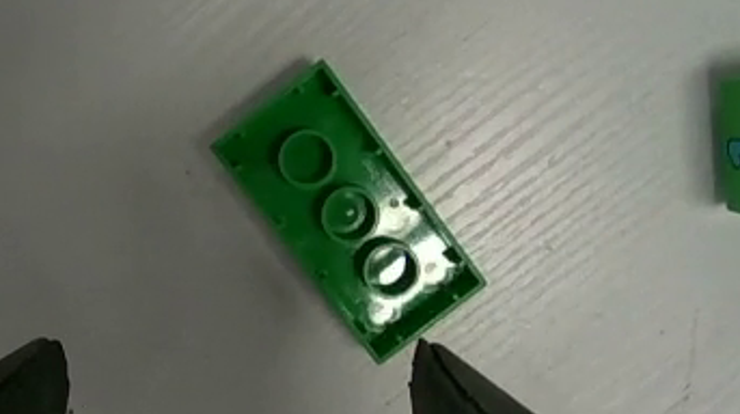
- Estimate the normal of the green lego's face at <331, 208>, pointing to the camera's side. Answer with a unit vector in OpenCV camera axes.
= x=0.10, y=0.13, z=-0.99
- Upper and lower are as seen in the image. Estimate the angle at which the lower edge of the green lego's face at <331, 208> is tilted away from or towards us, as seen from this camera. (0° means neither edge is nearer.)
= Away from us by 8°
